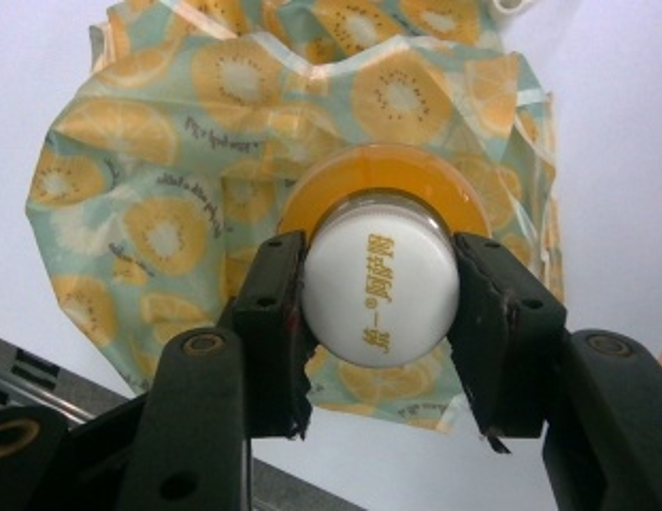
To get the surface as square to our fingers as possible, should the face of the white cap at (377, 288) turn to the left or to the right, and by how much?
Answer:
turn it right by 5°
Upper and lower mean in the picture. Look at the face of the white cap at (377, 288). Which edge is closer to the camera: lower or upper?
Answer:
upper
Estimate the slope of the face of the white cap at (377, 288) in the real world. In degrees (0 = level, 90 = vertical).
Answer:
3°
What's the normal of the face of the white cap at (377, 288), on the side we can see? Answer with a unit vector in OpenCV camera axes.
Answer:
(-0.10, 0.21, -0.97)
